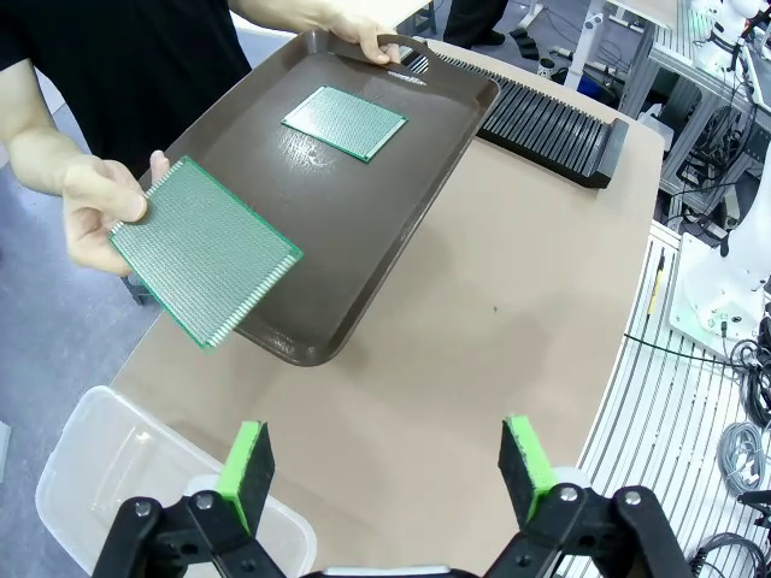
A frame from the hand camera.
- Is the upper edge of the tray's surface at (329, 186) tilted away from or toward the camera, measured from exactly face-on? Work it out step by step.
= Normal (right, down, forward): [0.01, -0.42, -0.91]
Result: away from the camera
